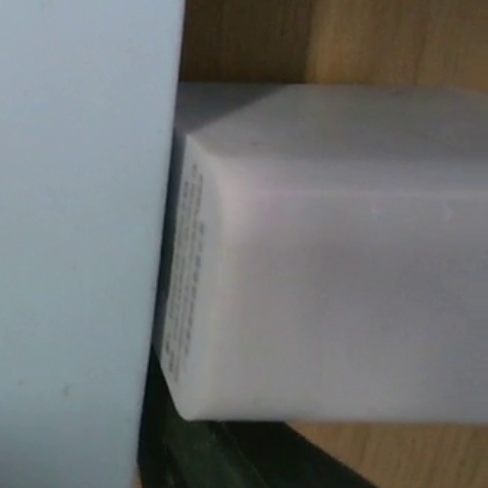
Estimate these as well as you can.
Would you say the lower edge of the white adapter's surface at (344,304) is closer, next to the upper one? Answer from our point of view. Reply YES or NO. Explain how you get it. Normal (right, down, forward): [0.30, 0.37, -0.88]
Result: NO
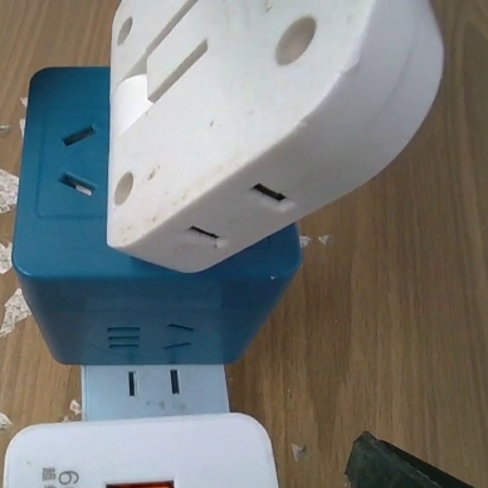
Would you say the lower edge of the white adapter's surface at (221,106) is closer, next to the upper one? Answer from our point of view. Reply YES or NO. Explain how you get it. Normal (right, down, forward): [-0.71, -0.26, -0.65]
Result: YES
